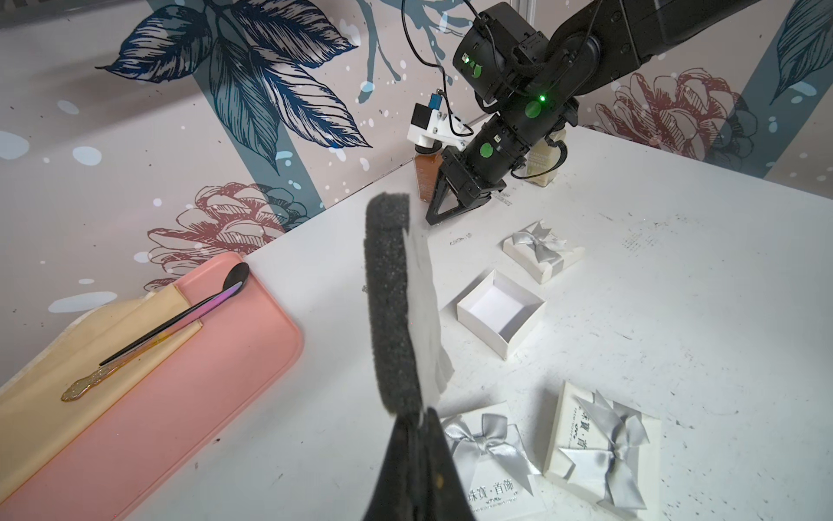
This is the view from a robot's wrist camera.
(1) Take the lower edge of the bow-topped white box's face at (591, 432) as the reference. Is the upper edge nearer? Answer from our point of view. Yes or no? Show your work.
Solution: Normal (right, down, forward): x=-0.23, y=-0.67, z=-0.70
Result: No
